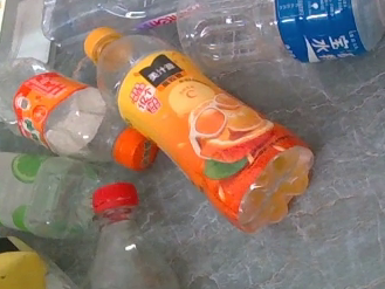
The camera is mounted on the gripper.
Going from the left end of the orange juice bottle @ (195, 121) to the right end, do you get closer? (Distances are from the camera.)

Yep

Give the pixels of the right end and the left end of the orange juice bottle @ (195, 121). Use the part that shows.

(292, 206) and (93, 30)

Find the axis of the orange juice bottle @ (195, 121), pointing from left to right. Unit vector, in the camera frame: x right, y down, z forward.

[0.60, 0.56, -0.57]

